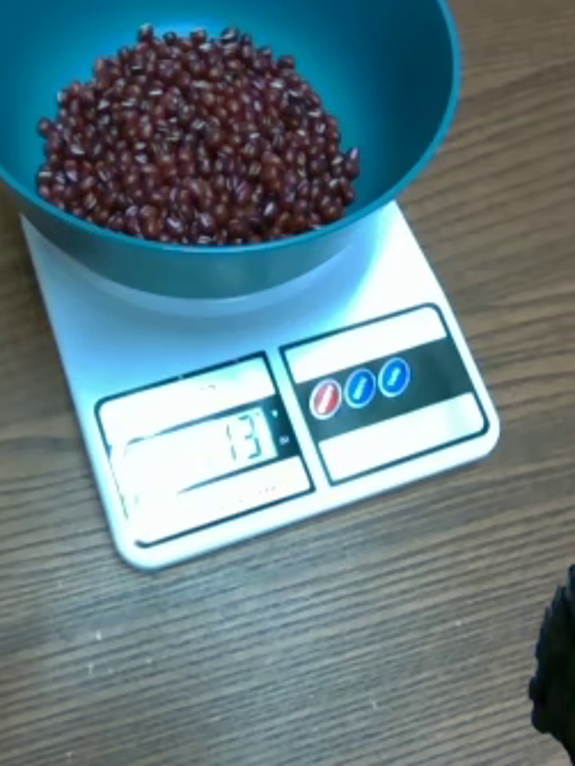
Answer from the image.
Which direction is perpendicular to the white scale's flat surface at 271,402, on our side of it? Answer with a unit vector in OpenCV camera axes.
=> x=0.19, y=-0.28, z=-0.94
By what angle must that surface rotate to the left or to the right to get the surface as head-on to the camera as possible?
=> Turn it 10 degrees to the left.
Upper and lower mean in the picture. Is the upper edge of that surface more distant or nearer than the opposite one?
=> More distant.
